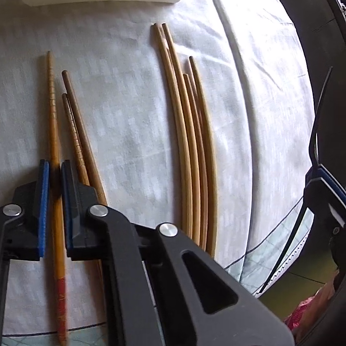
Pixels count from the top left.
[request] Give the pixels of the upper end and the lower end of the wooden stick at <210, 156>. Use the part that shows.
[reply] <190, 56> and <209, 257>
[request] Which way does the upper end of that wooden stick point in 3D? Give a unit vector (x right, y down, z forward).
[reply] (-0.12, -0.98, -0.18)
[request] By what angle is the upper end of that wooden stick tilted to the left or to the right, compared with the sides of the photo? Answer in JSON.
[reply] {"direction": "left", "degrees": 5}
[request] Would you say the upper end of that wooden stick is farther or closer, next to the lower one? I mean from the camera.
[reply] Closer.
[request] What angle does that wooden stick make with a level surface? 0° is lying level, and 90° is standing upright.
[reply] 0°.
